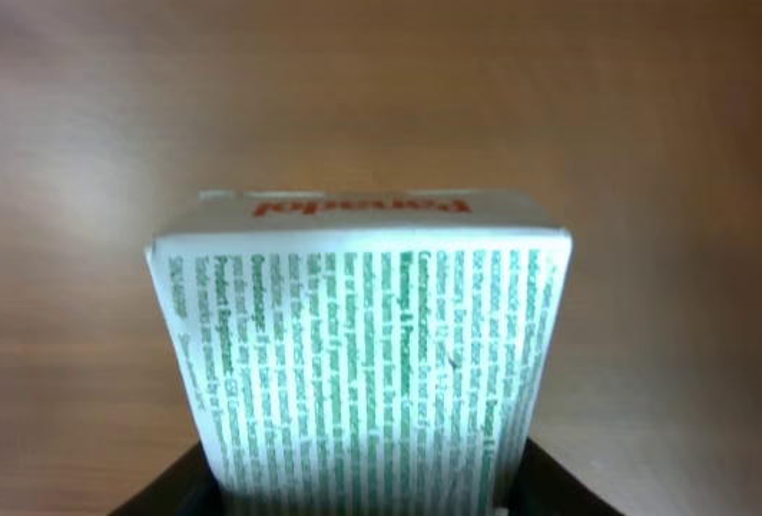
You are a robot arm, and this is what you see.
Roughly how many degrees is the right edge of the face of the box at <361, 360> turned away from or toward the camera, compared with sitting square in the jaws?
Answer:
2° away from the camera.
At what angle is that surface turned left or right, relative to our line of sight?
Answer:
0°.
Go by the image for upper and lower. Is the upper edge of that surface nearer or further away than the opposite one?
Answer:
Nearer.
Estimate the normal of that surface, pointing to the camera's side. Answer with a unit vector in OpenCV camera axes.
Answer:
x=0.04, y=0.39, z=-0.92
